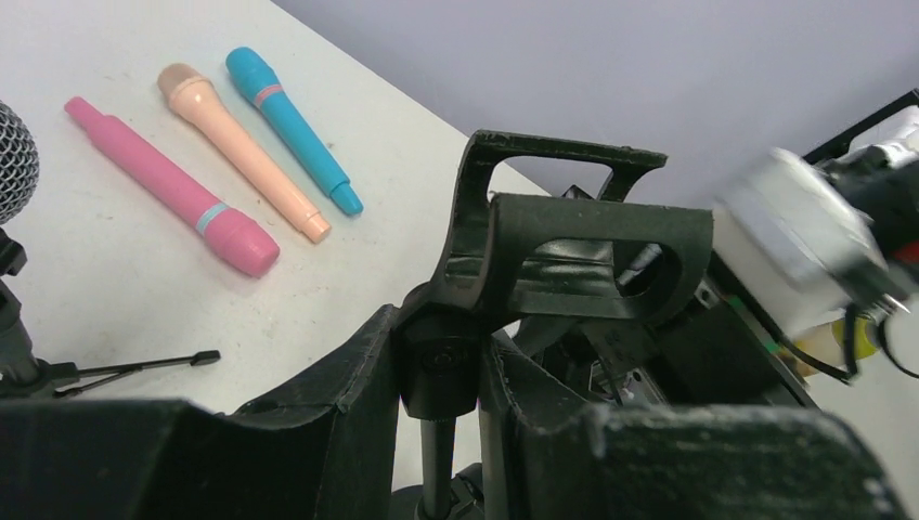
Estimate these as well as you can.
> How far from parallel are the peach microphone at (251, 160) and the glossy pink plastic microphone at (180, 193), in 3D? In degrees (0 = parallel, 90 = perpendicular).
8°
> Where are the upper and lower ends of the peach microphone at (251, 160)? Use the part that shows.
(163, 70) and (325, 236)
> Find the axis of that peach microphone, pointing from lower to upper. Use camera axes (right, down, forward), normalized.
[-0.69, -0.72, -0.07]
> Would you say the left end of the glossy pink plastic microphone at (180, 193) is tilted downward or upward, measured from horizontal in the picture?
up
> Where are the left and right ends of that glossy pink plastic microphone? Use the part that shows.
(69, 101) and (269, 267)
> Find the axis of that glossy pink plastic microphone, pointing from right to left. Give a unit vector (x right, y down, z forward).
[-0.77, -0.63, 0.01]
